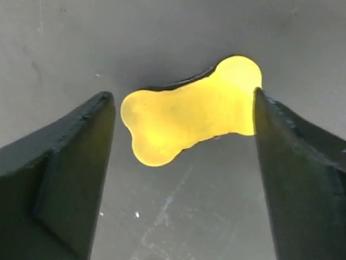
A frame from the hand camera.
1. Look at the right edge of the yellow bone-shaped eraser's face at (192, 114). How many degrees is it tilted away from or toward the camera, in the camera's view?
8° toward.
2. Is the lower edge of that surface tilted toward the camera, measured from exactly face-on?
No.
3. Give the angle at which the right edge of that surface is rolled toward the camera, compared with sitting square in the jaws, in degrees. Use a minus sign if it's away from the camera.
8
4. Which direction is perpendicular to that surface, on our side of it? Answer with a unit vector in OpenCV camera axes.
x=-0.18, y=0.22, z=-0.96
